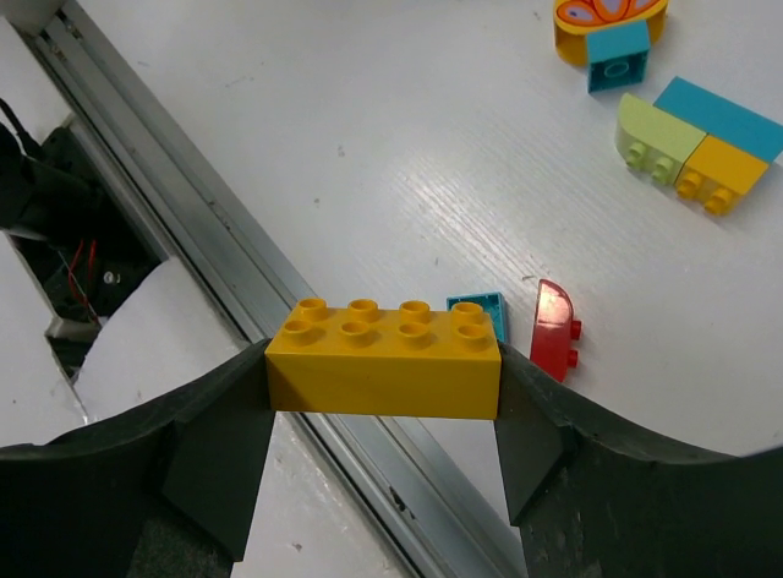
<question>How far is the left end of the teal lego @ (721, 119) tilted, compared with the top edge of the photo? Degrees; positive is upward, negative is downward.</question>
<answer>28</answer>
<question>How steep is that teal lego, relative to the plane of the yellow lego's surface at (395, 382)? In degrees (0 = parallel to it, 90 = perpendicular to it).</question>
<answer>30 degrees.</answer>
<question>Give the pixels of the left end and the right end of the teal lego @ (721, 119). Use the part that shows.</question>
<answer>(665, 88) and (782, 151)</answer>
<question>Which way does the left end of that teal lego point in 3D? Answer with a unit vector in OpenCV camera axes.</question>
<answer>x=-0.67, y=-0.63, z=0.38</answer>
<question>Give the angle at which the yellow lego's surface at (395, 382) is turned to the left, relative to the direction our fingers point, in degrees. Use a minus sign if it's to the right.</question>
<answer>4</answer>
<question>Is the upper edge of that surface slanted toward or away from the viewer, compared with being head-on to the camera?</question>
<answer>Toward.</answer>
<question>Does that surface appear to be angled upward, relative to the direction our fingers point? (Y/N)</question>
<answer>Y</answer>
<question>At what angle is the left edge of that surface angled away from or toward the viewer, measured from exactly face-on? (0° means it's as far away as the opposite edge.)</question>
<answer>Away by 5 degrees.</answer>
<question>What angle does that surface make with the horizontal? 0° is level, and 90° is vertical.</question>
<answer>32 degrees.</answer>
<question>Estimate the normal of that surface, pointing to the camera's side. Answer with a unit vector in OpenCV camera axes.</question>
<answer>x=-0.08, y=0.30, z=-0.95</answer>
